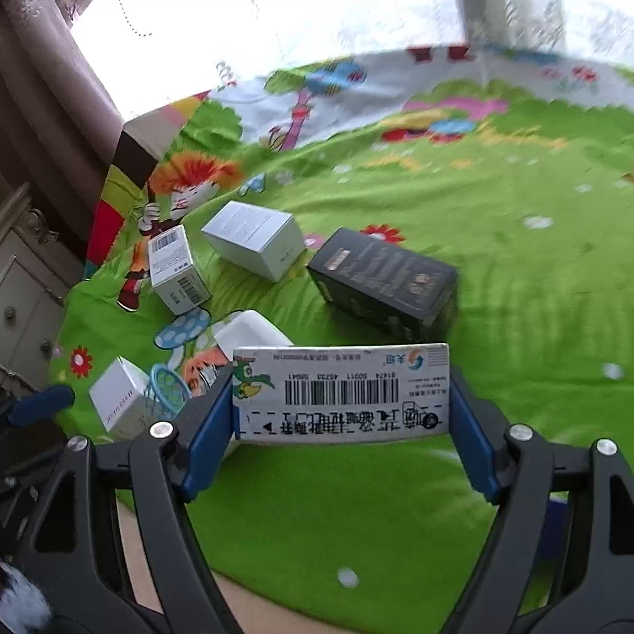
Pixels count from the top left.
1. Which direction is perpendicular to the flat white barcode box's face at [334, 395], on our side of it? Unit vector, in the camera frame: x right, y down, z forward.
(0.06, -0.14, -0.99)
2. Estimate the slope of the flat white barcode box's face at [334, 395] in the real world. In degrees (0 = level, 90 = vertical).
35 degrees
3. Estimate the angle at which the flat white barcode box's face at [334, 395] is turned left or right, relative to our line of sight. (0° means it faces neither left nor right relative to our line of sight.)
7 degrees right
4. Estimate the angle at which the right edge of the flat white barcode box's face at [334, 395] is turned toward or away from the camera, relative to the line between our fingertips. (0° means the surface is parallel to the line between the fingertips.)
8 degrees away
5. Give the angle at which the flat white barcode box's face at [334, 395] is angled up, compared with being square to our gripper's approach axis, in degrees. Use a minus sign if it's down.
30
